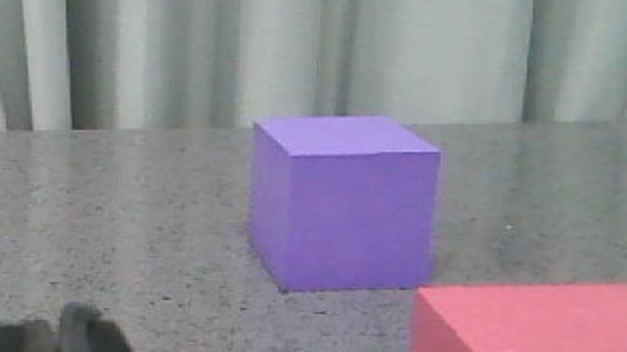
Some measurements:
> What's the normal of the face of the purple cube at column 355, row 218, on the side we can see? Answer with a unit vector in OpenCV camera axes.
[0.29, 0.31, -0.90]
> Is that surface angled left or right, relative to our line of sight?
Right.
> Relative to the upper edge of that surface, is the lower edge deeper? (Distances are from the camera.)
Yes.
